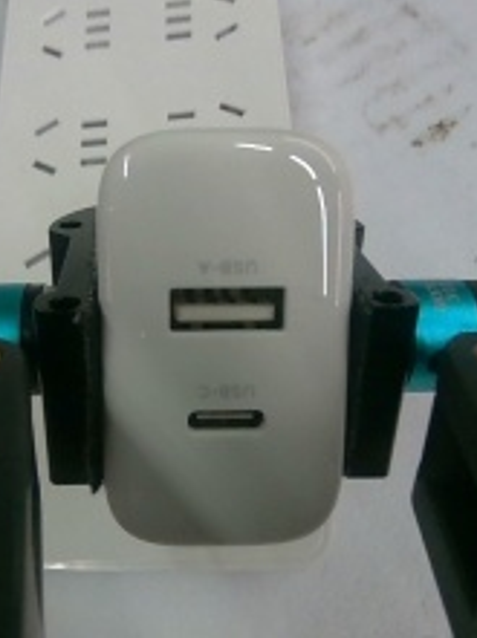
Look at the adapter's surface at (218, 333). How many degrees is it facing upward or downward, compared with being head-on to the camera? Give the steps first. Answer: Normal (right, down, forward): (0.09, 0.18, -0.98)
Result: 12 degrees down.
